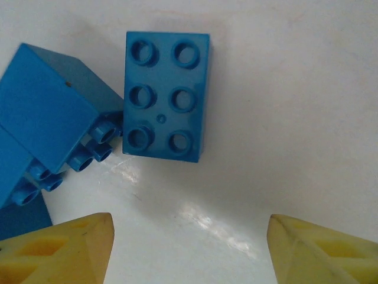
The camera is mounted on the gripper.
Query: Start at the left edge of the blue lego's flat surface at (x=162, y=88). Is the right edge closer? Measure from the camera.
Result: Yes.
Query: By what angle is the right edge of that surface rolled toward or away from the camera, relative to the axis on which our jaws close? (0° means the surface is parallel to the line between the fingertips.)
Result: Toward the camera by 10°.
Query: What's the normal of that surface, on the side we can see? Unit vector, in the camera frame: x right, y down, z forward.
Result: (-0.18, 0.15, -0.97)
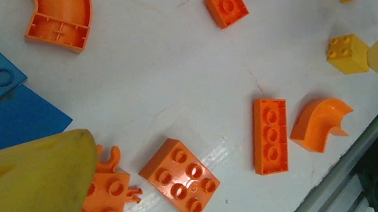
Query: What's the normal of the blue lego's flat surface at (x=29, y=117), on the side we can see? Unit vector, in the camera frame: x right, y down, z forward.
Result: (0.45, -0.01, -0.89)
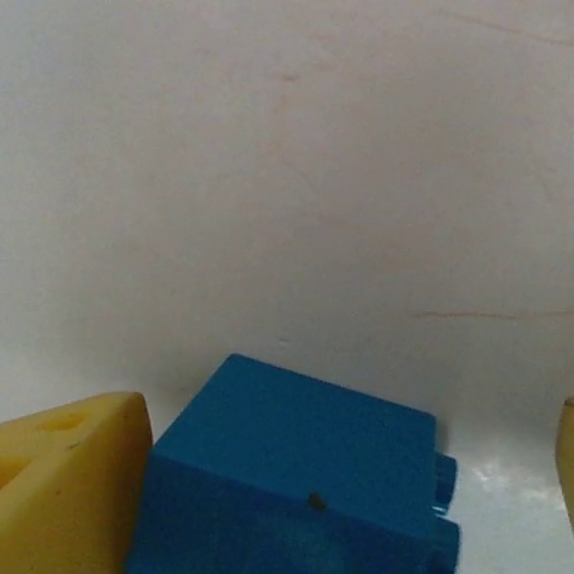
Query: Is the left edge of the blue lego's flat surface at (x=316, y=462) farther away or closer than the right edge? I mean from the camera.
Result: Closer.
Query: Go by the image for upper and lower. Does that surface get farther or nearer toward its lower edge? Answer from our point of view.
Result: Nearer.
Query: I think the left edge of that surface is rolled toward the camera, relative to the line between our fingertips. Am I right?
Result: Yes.
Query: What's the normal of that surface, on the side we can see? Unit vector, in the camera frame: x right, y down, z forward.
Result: (0.20, -0.90, -0.39)
